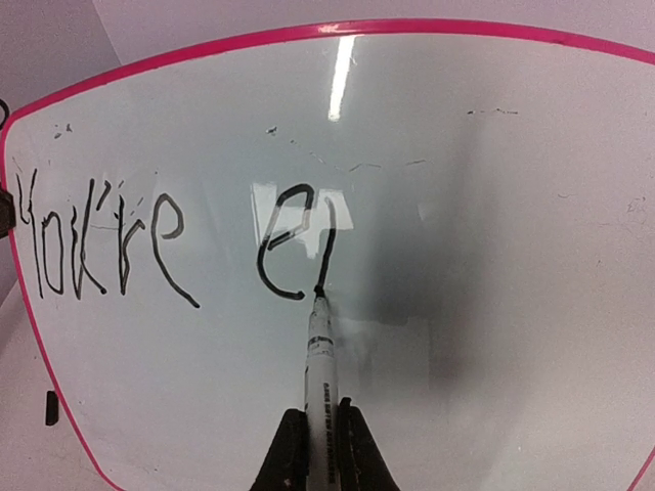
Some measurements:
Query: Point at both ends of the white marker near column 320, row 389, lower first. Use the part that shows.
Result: column 322, row 490 and column 319, row 287
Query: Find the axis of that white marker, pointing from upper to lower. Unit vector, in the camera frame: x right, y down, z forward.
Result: [0.03, 0.36, -0.93]
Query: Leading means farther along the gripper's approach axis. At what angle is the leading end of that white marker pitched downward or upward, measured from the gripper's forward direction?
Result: down by 5 deg
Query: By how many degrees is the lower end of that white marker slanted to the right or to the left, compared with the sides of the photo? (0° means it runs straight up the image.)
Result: right by 1 deg
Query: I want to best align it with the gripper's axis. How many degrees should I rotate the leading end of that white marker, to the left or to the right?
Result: turn it right by 1 deg
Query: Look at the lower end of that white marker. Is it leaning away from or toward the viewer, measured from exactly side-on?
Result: toward
